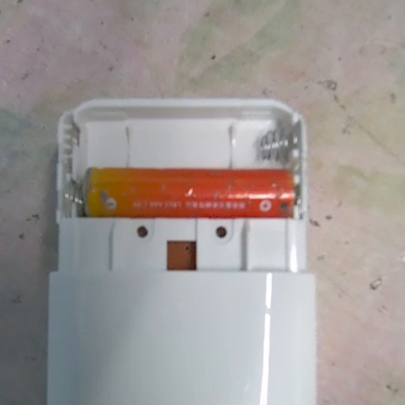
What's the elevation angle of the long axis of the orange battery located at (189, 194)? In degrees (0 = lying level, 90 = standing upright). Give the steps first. Ends: left (84, 195); right (295, 193)
Axis, right to left (right, down, forward): x=-1.00, y=0.00, z=-0.03
Up: x=-0.17, y=-0.23, z=-0.96
Result: 11°.
